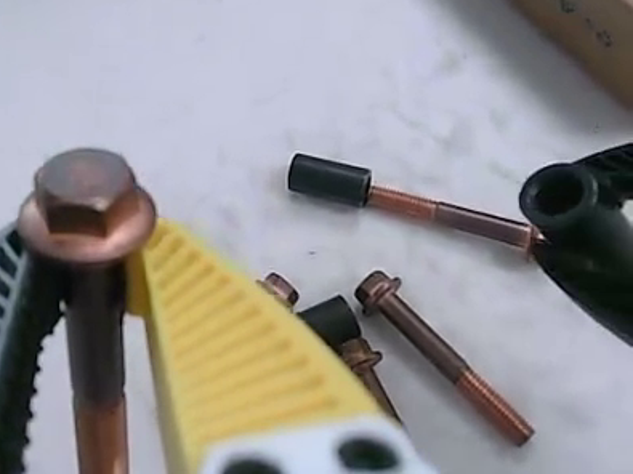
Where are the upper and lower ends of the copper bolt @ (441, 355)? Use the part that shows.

(365, 278) and (526, 441)

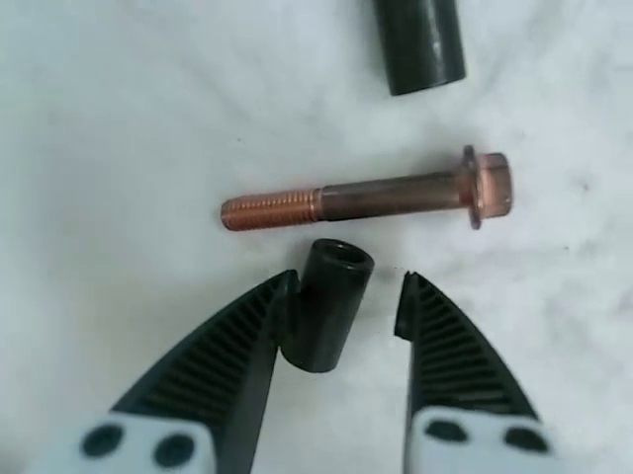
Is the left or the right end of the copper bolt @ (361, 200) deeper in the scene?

The left end

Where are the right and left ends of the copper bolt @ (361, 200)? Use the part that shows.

(511, 183) and (220, 215)

